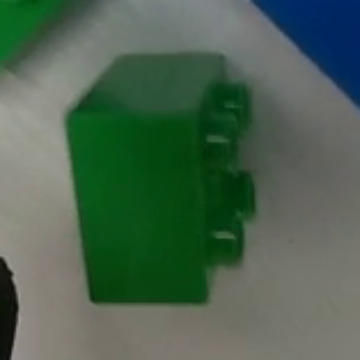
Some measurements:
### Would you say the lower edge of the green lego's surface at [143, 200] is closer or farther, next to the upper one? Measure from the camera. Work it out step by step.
Normal (right, down, forward): [-0.19, 0.39, -0.90]
Result: farther

